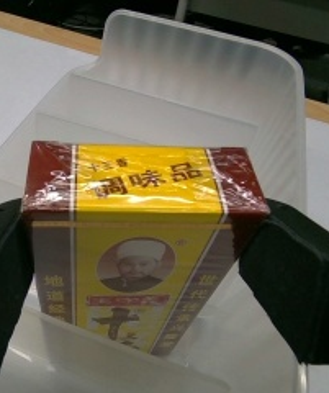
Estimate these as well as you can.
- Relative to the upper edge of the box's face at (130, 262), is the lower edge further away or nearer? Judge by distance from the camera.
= Further away
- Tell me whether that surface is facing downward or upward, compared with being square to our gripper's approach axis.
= Down
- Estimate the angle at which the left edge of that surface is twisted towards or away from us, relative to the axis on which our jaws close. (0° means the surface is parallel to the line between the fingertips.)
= 2° towards
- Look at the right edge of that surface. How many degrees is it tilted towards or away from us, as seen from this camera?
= 7° away
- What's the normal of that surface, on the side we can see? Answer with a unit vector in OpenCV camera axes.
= (0.13, 0.75, -0.65)
